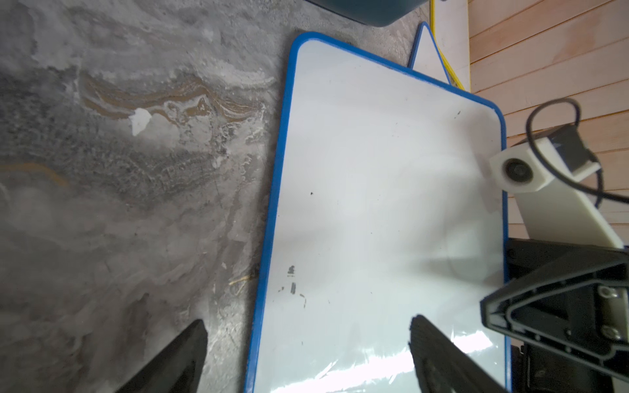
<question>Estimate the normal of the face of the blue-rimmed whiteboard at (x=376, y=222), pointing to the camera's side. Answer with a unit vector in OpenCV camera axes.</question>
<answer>[0.33, -0.12, -0.94]</answer>
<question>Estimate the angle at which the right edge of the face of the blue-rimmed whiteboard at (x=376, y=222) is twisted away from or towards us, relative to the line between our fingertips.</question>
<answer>Away from us by 18°.</answer>
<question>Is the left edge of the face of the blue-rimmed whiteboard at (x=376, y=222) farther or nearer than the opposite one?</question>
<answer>Nearer.</answer>
